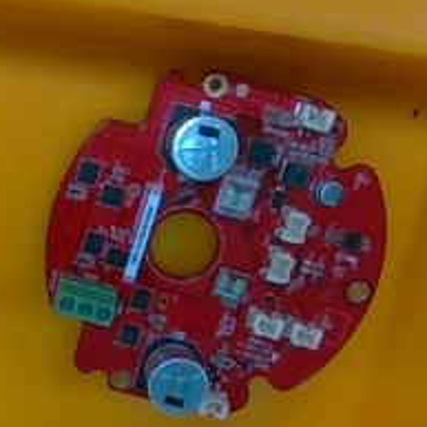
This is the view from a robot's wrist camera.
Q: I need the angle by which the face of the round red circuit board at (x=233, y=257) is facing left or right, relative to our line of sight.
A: right by 11 degrees
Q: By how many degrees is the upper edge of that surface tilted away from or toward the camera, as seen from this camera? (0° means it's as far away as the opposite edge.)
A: toward the camera by 13 degrees
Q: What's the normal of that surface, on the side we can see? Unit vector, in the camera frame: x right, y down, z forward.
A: (0.17, 0.17, -0.97)
